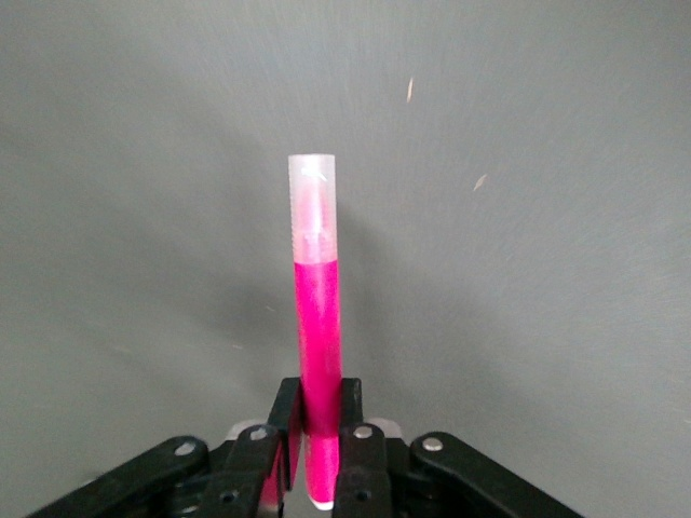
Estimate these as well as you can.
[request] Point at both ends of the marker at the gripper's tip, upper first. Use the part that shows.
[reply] (310, 154) and (326, 509)
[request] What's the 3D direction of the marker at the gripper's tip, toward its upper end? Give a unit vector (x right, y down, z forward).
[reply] [-0.03, -0.99, -0.16]
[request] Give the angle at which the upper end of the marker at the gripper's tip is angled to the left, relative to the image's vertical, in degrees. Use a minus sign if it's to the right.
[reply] 3
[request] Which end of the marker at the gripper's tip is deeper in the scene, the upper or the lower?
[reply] Lower.
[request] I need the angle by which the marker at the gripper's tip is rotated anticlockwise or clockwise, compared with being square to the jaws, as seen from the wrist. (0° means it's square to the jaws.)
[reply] Anticlockwise by 1°.
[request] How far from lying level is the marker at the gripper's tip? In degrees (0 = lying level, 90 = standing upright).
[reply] 2°.
